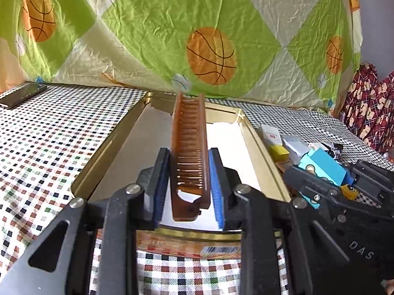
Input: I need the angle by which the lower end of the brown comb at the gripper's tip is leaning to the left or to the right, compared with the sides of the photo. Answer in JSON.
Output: {"direction": "right", "degrees": 2}
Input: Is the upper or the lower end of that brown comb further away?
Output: The upper end
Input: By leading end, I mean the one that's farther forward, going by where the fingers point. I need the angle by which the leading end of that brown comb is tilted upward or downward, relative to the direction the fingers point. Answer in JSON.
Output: {"direction": "up", "degrees": 35}
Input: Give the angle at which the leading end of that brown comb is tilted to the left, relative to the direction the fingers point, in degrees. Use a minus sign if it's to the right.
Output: 2
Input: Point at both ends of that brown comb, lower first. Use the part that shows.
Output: (192, 221) and (187, 92)
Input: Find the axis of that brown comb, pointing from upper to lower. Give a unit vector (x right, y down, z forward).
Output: [0.05, 0.89, -0.45]
